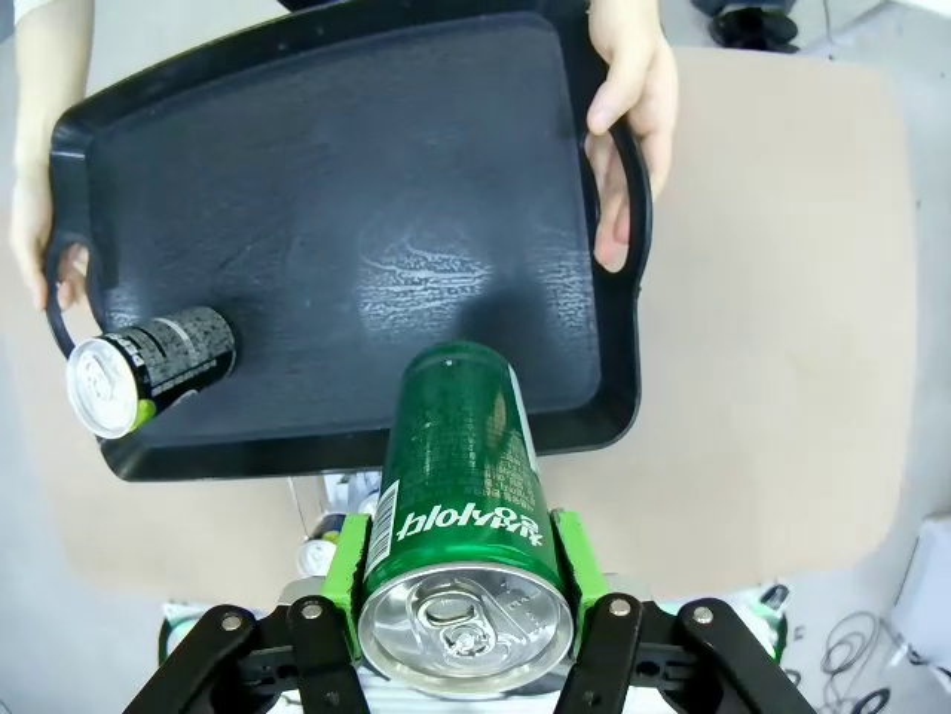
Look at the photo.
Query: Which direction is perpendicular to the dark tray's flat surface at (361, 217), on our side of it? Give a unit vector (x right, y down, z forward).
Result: [-0.06, 0.23, -0.97]
